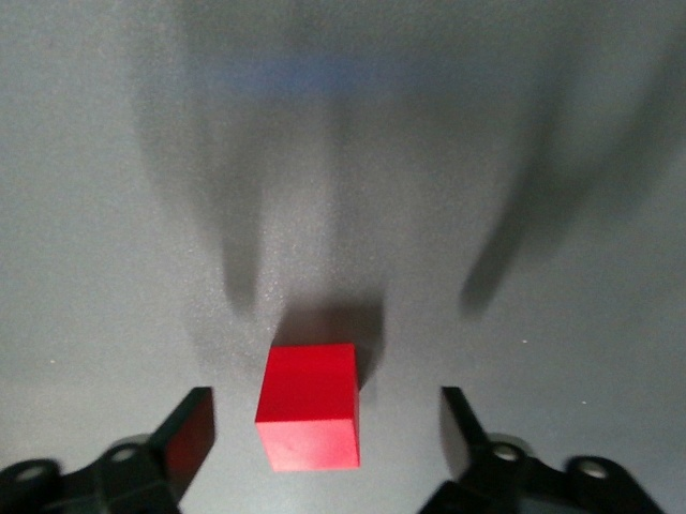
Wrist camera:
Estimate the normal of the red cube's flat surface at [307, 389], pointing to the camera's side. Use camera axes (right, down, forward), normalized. [-0.09, -0.80, -0.59]
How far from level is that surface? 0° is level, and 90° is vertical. 89 degrees
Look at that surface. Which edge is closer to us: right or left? the right edge
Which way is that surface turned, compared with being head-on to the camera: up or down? up
